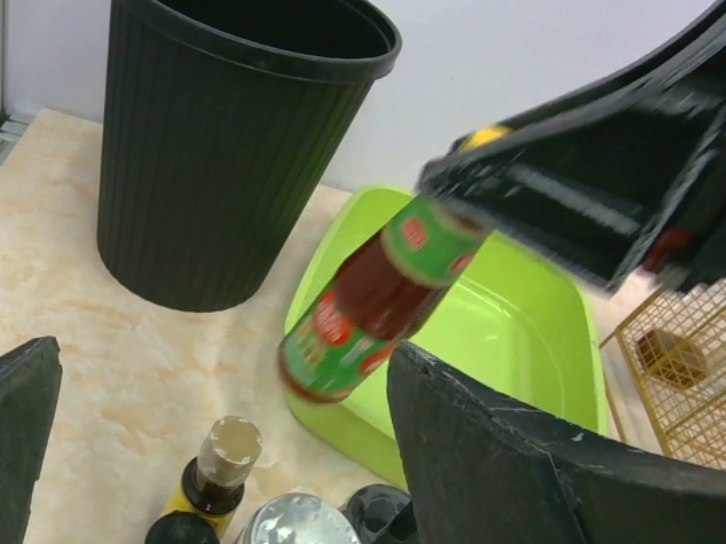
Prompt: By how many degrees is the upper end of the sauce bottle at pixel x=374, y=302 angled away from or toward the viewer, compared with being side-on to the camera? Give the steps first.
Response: Ends: upper x=460, y=207; lower x=292, y=392
Axis, lower to upper (right, down, forward): [0.52, -0.64, -0.56]
Result: Toward by 38 degrees

